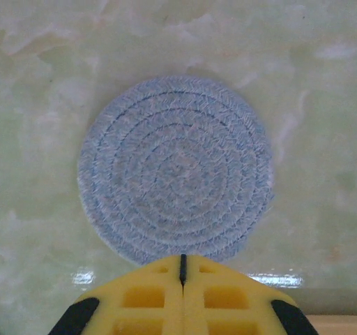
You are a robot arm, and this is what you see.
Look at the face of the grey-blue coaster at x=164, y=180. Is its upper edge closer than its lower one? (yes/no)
Yes
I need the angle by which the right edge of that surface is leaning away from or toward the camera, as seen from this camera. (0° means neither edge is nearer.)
3° away from the camera
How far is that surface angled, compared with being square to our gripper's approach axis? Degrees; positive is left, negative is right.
-7
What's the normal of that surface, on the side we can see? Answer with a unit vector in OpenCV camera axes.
x=0.10, y=0.25, z=-0.96
